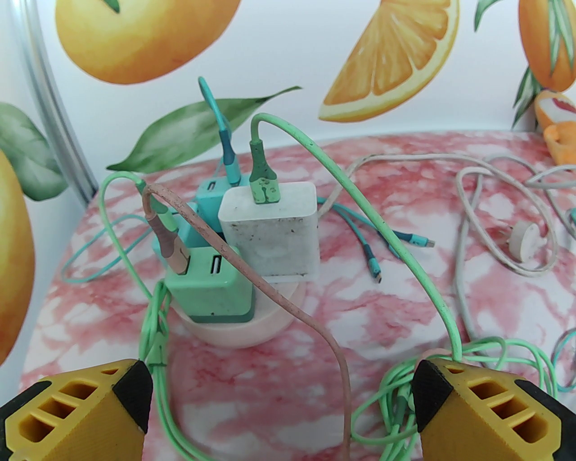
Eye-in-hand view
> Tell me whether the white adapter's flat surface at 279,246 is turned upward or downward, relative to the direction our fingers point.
Down.
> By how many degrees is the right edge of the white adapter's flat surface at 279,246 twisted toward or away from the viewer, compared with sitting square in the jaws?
1° toward.
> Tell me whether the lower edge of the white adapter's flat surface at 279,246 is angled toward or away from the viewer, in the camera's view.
Away.
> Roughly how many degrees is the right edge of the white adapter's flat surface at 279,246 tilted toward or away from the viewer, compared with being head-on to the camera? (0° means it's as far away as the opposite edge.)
2° away.
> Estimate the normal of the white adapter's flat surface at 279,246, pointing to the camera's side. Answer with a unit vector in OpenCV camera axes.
x=0.04, y=0.65, z=-0.76
